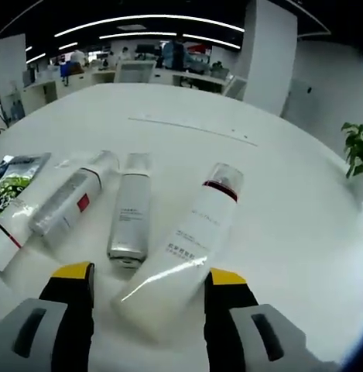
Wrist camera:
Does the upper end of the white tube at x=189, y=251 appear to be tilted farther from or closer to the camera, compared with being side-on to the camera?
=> farther
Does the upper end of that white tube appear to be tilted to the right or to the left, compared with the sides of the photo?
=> right
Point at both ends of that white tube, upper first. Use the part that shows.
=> x=232, y=167 and x=133, y=325
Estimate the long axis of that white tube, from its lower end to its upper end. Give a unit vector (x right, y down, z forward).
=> x=0.46, y=-0.55, z=0.69
